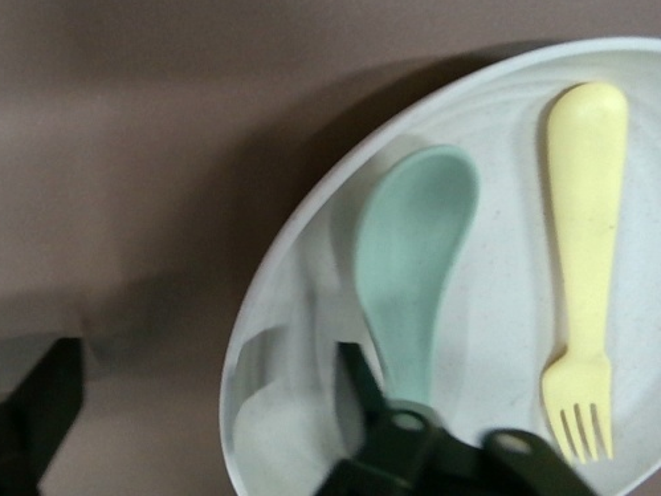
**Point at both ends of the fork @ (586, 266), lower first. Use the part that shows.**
(583, 465) and (590, 82)

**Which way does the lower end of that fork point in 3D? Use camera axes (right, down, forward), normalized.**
x=0.18, y=0.81, z=0.56

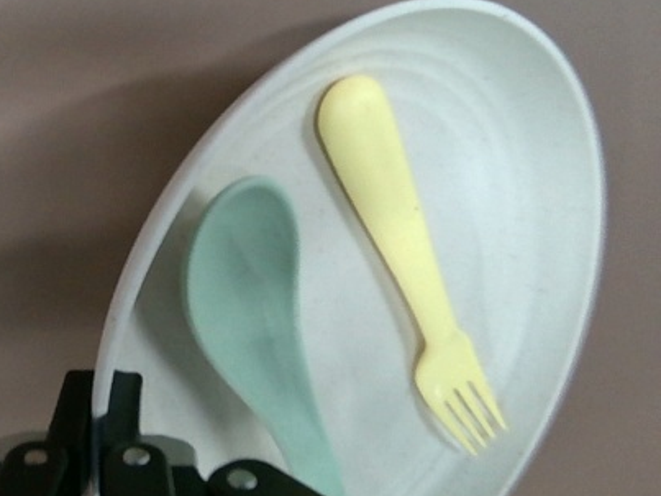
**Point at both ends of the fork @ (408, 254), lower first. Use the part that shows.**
(482, 452) and (341, 79)

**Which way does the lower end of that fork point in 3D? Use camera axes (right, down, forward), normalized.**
x=0.32, y=0.77, z=0.55

